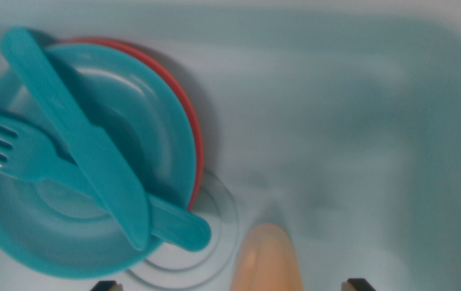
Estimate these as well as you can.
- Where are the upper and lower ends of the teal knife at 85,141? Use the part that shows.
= 7,30 and 154,241
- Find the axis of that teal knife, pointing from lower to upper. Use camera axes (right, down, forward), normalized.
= (-0.57, -0.82, 0.02)
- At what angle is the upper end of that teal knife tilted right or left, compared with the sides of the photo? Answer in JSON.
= {"direction": "left", "degrees": 35}
